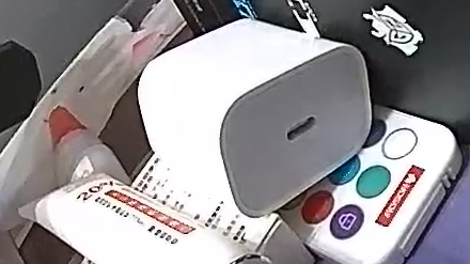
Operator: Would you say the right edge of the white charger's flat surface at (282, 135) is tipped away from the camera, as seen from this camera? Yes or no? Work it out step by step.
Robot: Normal (right, down, forward): x=0.53, y=0.24, z=-0.81
Result: yes
